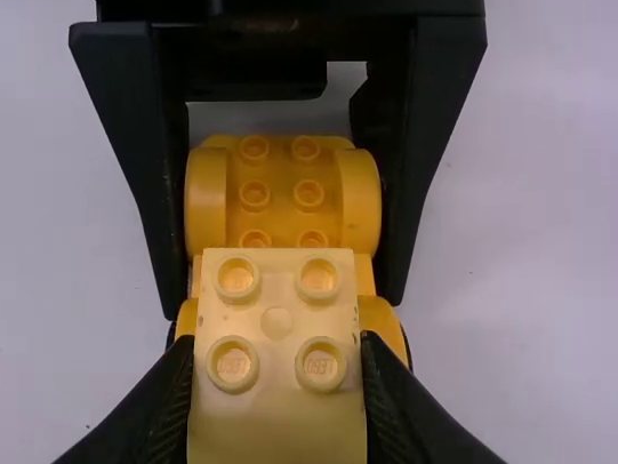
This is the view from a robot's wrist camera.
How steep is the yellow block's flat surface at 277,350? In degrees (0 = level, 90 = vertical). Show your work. Normal (right, down, forward): (0.06, -0.39, -0.92)
Up: (0.06, -0.41, -0.91)
Result: 1 degree.
